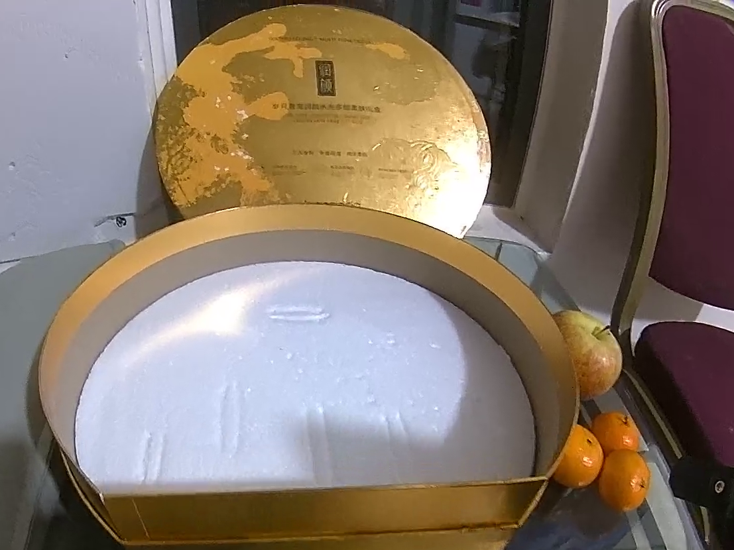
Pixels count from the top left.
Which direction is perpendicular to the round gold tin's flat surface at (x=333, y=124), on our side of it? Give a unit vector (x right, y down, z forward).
[0.17, -0.11, -0.98]
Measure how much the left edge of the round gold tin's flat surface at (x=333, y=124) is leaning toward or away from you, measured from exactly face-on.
6° toward
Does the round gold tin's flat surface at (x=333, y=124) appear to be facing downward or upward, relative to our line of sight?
Up
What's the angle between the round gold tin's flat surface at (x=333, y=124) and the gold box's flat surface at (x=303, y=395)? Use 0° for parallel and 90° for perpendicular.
52°
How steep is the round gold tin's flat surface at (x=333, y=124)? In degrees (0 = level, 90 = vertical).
51°
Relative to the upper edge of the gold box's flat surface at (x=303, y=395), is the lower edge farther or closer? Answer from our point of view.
Closer
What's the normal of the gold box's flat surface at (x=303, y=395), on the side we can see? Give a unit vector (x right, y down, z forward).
[0.11, -0.85, -0.51]
